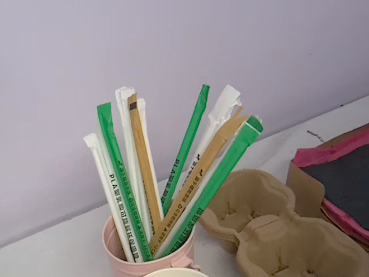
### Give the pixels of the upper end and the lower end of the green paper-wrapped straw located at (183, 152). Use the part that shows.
(208, 85) and (162, 212)

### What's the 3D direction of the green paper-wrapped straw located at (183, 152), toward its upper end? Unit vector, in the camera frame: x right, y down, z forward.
[0.32, -0.93, -0.15]

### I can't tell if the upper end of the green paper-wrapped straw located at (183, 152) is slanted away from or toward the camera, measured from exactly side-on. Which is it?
toward the camera

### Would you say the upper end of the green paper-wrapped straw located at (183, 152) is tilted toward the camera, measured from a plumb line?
no

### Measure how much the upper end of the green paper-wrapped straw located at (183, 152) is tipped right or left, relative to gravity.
26° right

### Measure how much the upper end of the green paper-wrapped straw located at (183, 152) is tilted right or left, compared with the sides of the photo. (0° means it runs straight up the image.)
20° right

